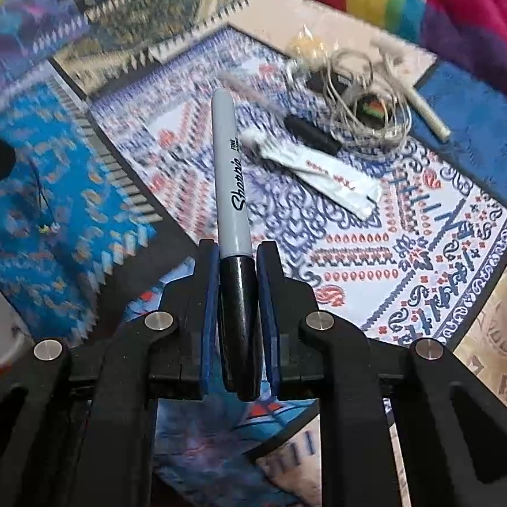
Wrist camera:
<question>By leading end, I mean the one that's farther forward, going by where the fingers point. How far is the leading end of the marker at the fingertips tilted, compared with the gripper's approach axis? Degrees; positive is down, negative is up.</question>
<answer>-36</answer>
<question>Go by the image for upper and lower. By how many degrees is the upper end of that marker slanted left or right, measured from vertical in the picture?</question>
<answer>left by 4 deg</answer>
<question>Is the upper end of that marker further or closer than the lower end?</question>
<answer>further</answer>
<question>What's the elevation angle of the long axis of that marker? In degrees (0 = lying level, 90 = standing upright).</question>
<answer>3 deg</answer>
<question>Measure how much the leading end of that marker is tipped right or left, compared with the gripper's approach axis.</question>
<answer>left by 4 deg</answer>
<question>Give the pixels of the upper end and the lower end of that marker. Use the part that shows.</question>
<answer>223,88 and 245,401</answer>
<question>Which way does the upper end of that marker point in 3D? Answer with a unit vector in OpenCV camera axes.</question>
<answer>[-0.09, -0.90, 0.42]</answer>
